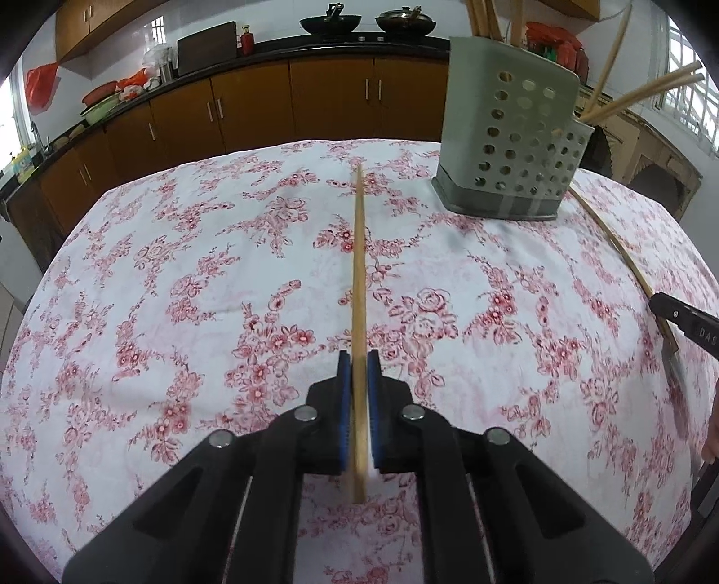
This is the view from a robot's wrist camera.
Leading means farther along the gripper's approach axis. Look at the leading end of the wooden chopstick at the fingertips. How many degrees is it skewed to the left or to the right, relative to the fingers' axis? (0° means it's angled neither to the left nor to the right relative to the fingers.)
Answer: 0°
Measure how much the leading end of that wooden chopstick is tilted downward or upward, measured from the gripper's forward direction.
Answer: 33° upward
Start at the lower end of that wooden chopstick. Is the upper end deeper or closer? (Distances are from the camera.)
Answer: deeper
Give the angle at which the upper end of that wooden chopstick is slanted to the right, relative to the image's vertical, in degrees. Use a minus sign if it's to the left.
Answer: 0
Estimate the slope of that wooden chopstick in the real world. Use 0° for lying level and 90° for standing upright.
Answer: 4°
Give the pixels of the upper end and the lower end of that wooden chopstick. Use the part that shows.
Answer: 359,164 and 359,503
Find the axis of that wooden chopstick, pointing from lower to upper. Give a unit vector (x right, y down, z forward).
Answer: x=0.00, y=-0.74, z=0.67
